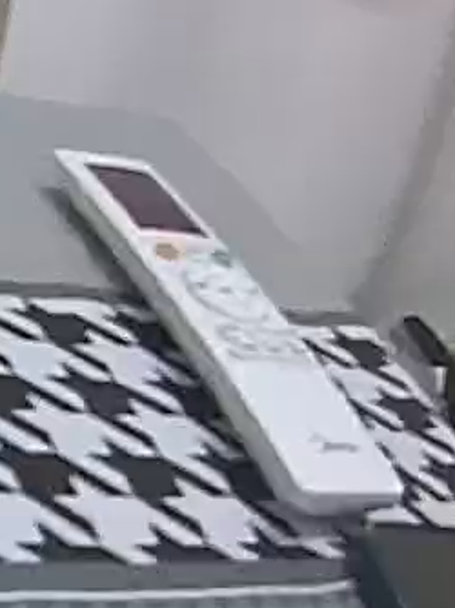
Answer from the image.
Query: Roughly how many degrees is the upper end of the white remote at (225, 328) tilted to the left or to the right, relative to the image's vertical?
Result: 34° left.
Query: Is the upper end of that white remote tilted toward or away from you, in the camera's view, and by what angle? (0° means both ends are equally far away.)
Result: 45° away.
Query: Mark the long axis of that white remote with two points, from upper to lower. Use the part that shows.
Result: (76, 132) and (352, 539)
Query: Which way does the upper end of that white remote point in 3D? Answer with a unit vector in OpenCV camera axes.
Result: (-0.45, -0.56, 0.69)
